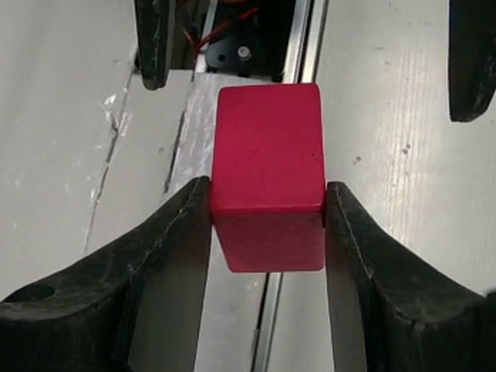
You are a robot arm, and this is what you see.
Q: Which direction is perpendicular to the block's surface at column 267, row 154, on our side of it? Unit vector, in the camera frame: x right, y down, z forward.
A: x=-0.10, y=-0.50, z=-0.86
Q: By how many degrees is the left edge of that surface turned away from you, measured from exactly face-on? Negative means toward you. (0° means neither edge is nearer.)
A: 5
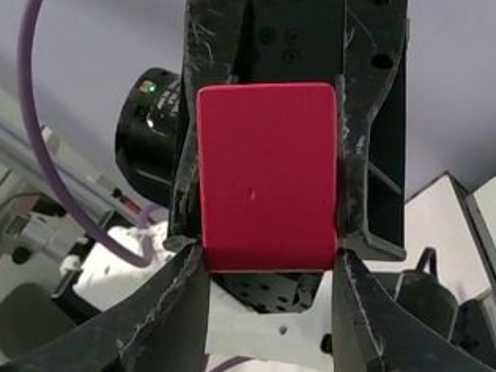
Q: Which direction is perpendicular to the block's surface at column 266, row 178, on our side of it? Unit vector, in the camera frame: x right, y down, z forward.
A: x=-0.13, y=0.15, z=-0.98
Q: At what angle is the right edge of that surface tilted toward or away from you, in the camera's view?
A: toward by 6°
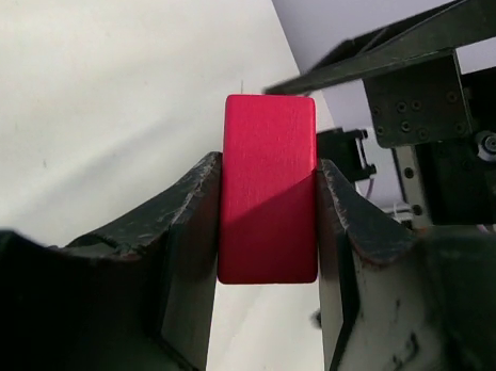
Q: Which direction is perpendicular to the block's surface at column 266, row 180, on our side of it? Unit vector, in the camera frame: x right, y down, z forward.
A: x=-0.03, y=-0.18, z=-0.98
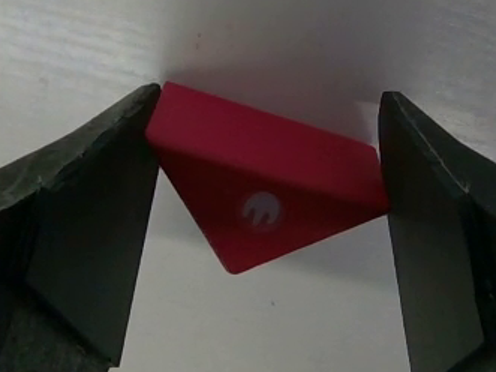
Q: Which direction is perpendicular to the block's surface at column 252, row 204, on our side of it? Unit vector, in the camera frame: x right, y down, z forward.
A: x=-0.12, y=0.66, z=-0.74
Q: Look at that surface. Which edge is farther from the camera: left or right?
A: left
